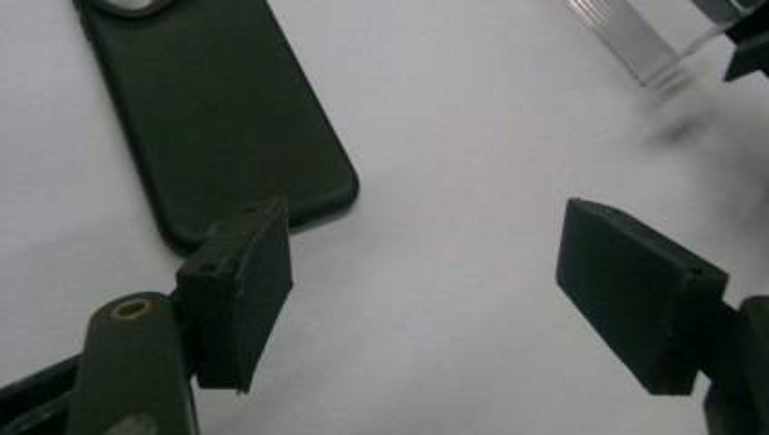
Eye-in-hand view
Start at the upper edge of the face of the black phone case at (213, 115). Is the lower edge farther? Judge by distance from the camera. Nope.
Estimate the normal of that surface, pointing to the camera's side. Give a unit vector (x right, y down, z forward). (0.37, -0.38, -0.85)
